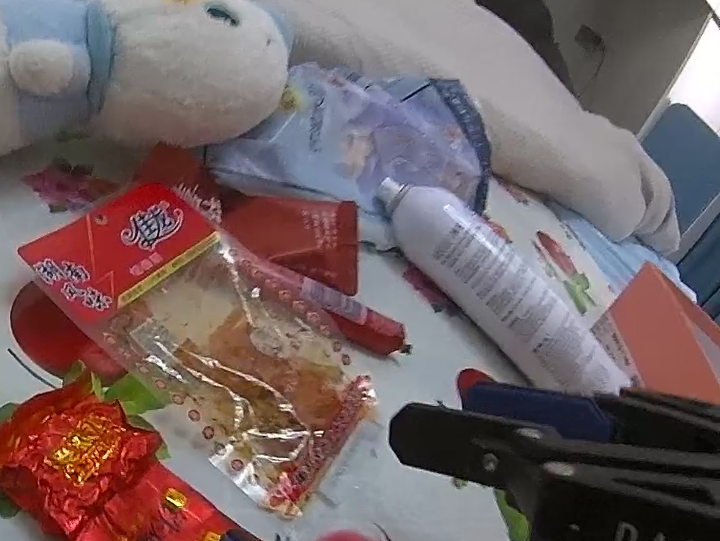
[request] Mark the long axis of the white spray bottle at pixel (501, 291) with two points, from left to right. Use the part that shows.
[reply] (380, 186) and (609, 409)
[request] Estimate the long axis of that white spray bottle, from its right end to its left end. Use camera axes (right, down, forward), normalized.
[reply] [-0.77, -0.63, 0.11]
